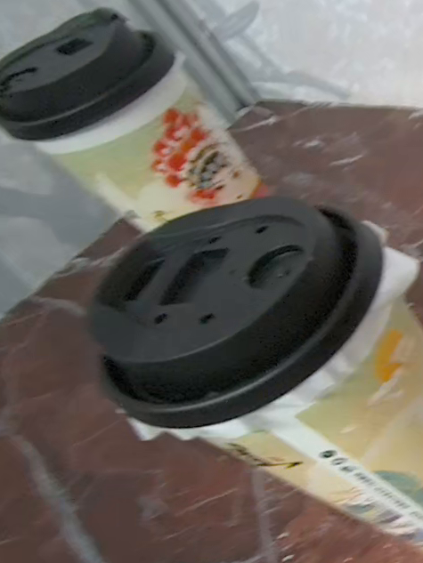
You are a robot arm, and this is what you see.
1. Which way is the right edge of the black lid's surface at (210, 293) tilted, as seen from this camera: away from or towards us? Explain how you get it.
Normal (right, down, forward): x=-0.62, y=-0.62, z=-0.47
Result: towards
